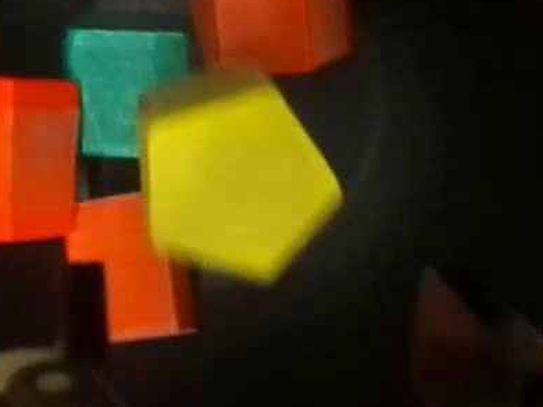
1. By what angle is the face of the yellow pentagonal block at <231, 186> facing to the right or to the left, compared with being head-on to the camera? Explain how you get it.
Normal (right, down, forward): [0.14, 0.35, -0.92]
Result: To the right by 7°.
